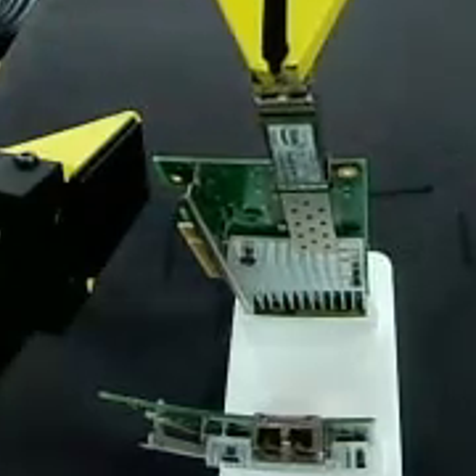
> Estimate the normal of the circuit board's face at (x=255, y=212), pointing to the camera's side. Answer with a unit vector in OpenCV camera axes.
(-0.14, 0.88, -0.46)
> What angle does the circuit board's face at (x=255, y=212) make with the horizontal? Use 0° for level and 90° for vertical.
87°
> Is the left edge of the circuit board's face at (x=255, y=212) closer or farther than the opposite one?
farther
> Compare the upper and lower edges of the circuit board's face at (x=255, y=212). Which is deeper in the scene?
lower
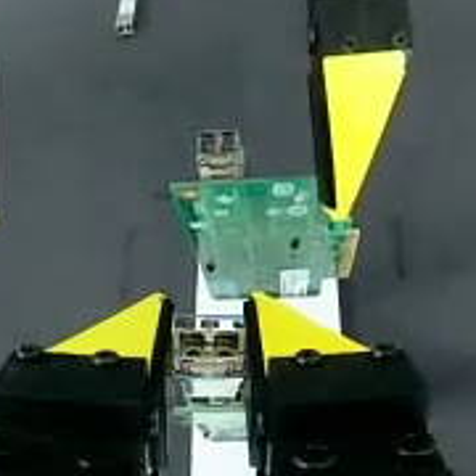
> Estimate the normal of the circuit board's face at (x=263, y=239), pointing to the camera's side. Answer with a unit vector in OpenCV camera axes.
(0.00, 0.90, -0.44)
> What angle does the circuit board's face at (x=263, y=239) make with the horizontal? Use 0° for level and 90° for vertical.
88°
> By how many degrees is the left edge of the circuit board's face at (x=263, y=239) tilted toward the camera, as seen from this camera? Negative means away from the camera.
3
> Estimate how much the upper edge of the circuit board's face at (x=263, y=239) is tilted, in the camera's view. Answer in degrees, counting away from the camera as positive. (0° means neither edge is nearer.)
-64
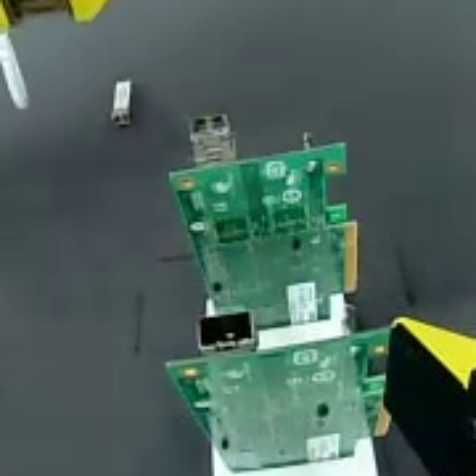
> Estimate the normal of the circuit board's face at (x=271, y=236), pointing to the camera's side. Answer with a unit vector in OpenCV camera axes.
(0.09, 0.76, -0.64)
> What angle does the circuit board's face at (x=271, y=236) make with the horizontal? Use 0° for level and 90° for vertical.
89°
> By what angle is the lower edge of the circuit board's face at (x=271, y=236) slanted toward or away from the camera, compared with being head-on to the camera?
50° away
